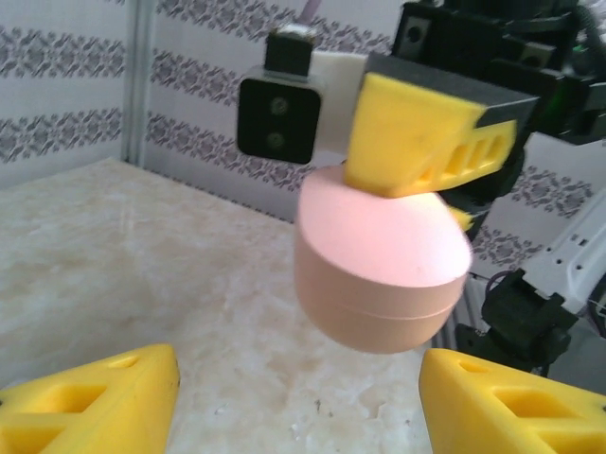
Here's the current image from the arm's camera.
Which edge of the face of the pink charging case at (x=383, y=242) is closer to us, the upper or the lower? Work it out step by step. Normal (right, down, forward): [0.12, -0.81, -0.58]
Result: The lower edge
